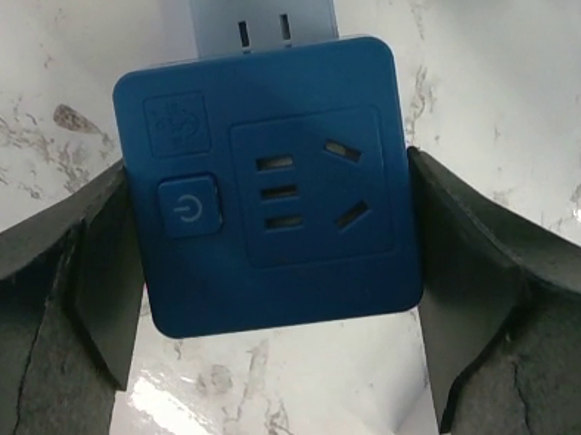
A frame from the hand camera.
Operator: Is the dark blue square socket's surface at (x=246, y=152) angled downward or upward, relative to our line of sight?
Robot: Down
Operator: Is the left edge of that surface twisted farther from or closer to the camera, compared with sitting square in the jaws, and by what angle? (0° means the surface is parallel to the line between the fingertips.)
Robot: 0 degrees
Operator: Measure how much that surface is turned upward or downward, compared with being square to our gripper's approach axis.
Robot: 45 degrees up
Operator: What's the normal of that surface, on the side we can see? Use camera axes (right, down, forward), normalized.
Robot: x=0.01, y=0.30, z=-0.95
